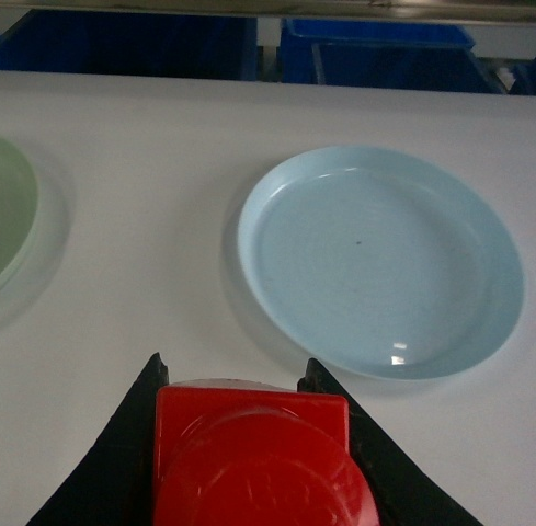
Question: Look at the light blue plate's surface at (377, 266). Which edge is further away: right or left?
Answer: The right edge

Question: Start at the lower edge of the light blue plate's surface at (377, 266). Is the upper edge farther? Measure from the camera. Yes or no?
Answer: Yes

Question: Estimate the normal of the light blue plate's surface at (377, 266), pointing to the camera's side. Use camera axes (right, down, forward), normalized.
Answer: (0.15, -0.52, -0.84)

